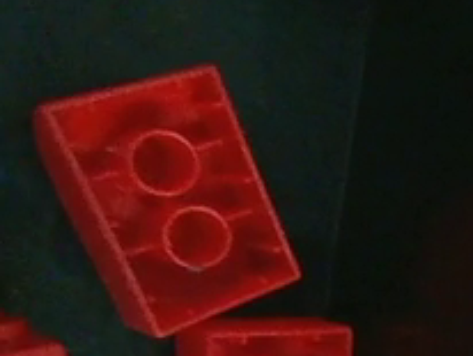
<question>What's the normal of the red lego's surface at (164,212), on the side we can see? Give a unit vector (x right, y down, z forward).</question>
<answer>x=0.31, y=0.01, z=-0.95</answer>
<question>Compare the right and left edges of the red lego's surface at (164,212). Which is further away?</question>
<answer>right</answer>
